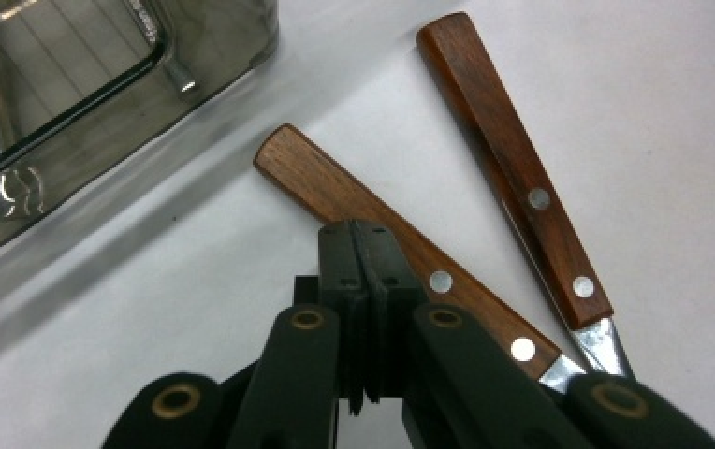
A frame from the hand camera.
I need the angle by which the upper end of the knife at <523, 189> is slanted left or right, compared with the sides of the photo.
Left by 27°
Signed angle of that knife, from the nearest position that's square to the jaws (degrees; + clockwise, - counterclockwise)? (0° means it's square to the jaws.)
-26
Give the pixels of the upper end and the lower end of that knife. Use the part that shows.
<436, 19> and <619, 379>
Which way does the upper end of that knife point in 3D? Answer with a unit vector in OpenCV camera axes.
(-0.41, -0.91, 0.07)
